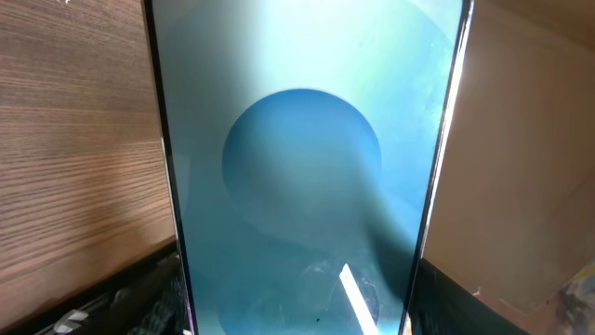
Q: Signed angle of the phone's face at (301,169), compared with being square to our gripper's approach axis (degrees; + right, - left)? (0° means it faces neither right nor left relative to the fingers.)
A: 0
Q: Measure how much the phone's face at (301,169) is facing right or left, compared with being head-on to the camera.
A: 0°.
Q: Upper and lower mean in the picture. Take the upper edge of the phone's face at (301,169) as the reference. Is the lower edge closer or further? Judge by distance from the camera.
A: Further.
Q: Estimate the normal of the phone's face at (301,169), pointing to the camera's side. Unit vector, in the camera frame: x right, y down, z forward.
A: [-0.01, 0.33, -0.94]
